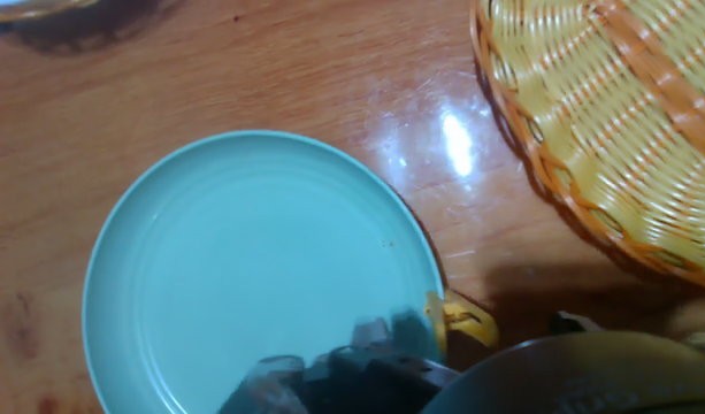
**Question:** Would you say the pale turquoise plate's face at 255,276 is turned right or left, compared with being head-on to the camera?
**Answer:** left

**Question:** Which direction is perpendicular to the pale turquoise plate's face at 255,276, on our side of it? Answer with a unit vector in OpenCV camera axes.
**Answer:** (-0.21, 0.02, -0.98)

